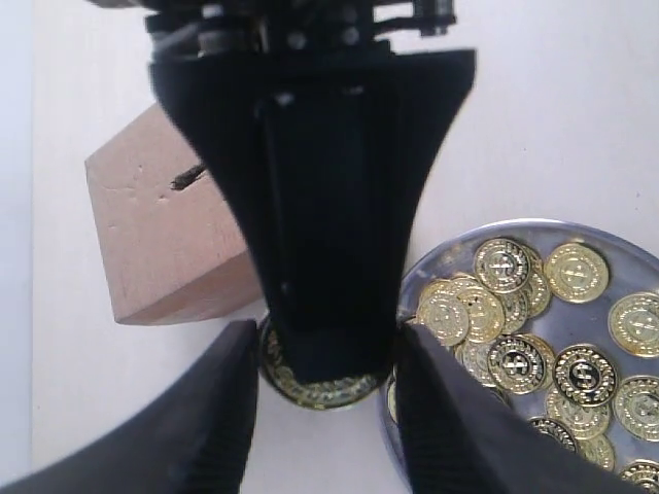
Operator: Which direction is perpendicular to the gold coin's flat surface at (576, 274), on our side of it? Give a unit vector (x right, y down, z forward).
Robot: [-0.52, 0.04, -0.85]
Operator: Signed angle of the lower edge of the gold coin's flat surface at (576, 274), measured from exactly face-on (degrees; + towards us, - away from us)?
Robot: -5
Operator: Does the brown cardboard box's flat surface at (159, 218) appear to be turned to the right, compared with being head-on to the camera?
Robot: no
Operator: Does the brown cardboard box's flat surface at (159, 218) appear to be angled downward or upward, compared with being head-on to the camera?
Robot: upward
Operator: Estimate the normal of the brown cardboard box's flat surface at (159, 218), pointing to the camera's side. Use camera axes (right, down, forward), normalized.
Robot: [-0.51, -0.10, -0.85]
